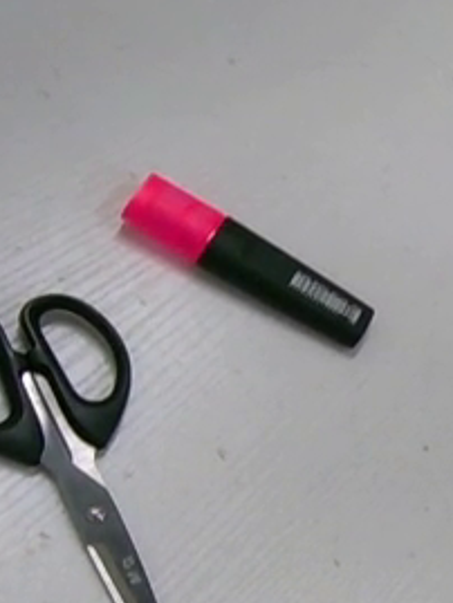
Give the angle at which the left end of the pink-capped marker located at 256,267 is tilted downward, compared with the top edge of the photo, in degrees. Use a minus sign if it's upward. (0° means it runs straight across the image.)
-31
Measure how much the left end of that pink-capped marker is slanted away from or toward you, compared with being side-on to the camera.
0 degrees
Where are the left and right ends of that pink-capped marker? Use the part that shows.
133,193 and 365,332
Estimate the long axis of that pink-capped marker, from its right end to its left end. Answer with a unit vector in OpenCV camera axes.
x=-0.85, y=-0.52, z=0.01
